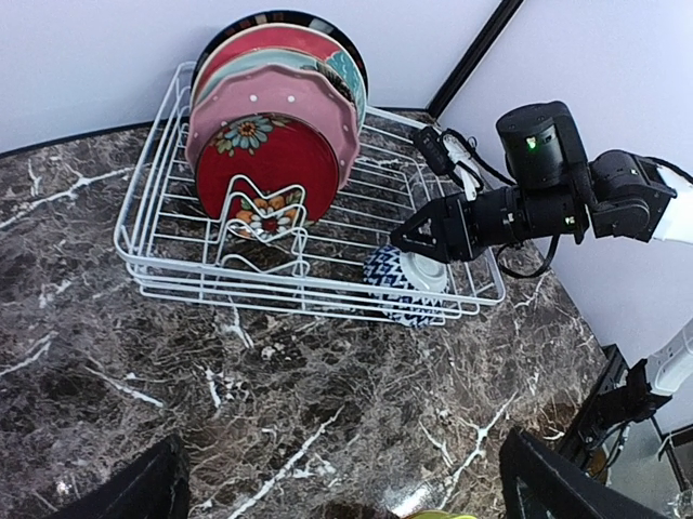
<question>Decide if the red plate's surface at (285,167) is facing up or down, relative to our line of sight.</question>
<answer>down</answer>
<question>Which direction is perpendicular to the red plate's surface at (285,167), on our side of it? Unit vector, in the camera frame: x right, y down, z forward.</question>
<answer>(0.09, 0.63, -0.77)</answer>
